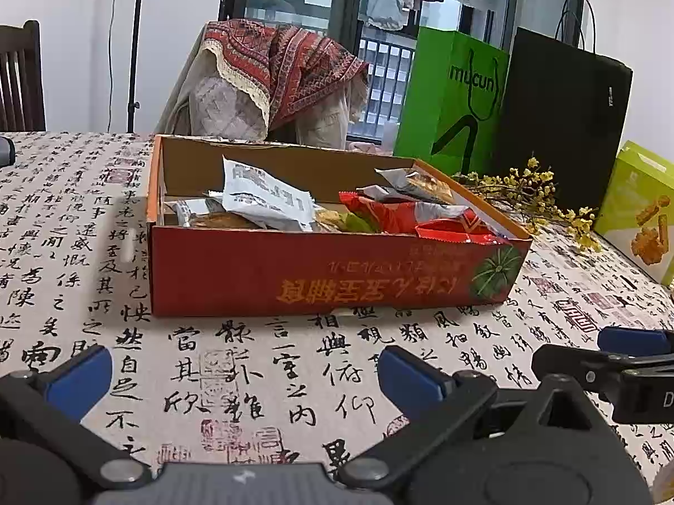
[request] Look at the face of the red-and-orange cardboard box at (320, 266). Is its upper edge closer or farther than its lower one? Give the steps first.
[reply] Normal (right, down, forward): x=0.34, y=0.55, z=-0.77
Result: closer
